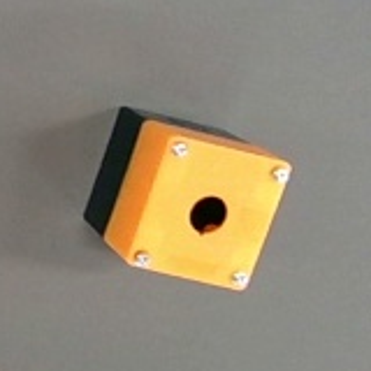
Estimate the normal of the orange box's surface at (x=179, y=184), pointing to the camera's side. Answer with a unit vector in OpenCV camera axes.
(0.42, 0.31, -0.85)
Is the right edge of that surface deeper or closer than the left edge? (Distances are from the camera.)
Deeper.
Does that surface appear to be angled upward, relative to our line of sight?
No.
